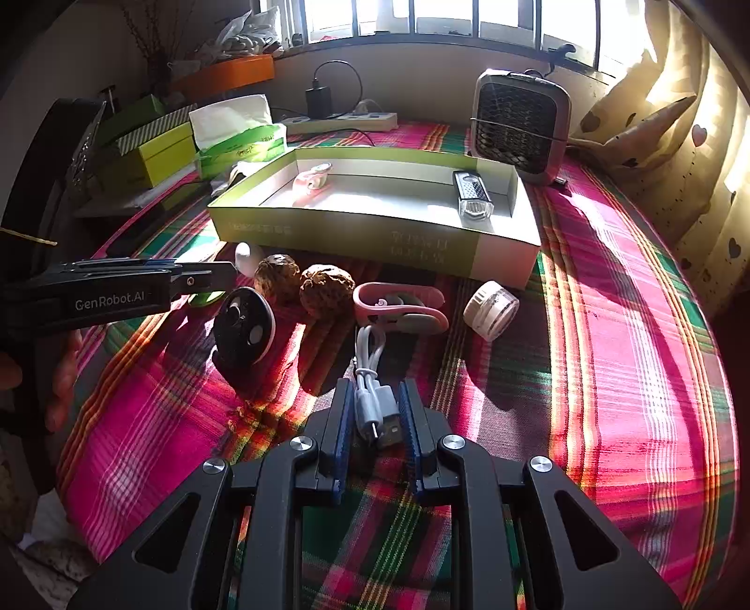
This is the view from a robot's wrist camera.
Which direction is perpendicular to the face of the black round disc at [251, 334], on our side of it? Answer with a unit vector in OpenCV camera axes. x=-0.03, y=-0.10, z=-0.99
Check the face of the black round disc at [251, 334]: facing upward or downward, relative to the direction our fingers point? upward
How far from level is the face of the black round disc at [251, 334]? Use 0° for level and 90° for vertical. 37 degrees
